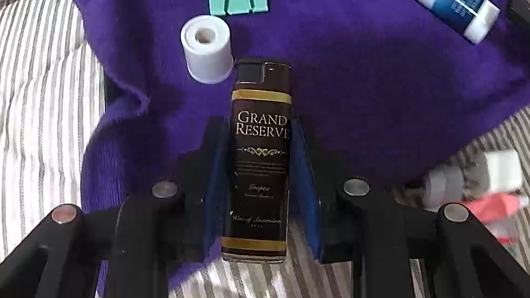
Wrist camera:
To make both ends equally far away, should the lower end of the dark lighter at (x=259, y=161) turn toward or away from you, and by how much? Turn it 9 deg away from me
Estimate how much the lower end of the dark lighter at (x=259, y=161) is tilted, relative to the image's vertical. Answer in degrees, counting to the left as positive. 2
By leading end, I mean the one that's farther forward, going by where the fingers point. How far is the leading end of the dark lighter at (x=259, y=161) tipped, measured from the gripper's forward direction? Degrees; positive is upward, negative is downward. 45
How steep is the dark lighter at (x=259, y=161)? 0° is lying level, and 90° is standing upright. 7 deg
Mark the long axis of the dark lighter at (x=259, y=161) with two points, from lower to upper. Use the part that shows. (x=255, y=262) and (x=263, y=58)
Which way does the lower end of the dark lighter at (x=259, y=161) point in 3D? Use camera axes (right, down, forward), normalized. [-0.03, 0.98, -0.19]
